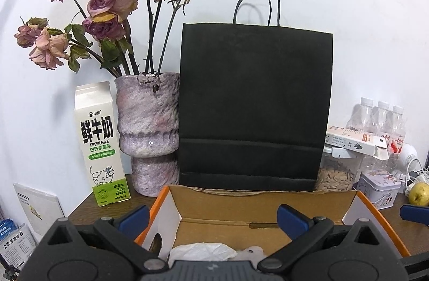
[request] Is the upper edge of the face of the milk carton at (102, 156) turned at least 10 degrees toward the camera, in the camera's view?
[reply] Yep.
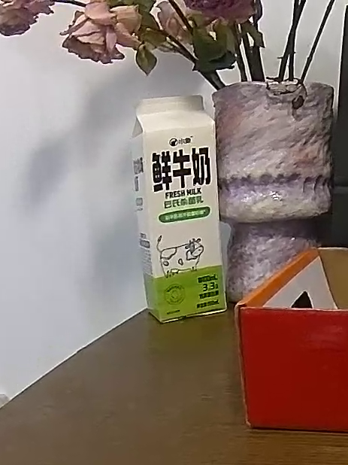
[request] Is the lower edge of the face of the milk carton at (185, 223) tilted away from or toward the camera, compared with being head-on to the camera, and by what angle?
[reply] Away by 2 degrees.
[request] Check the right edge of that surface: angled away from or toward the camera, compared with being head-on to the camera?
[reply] Away.
